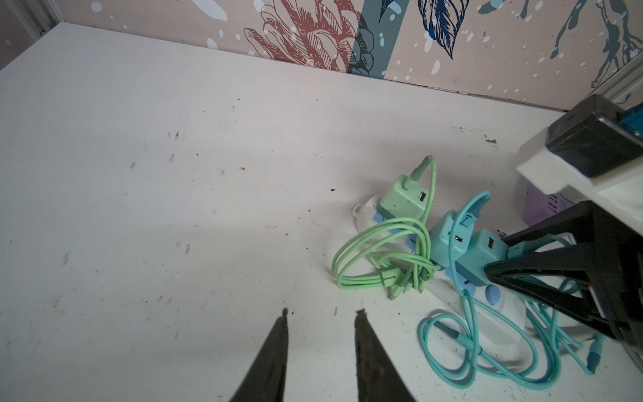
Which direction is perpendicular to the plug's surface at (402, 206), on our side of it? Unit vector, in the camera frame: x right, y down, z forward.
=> [-0.56, 0.54, -0.63]
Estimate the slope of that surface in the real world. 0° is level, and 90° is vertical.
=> 83°
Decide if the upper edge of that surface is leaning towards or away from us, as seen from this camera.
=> Towards
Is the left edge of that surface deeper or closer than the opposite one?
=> Deeper
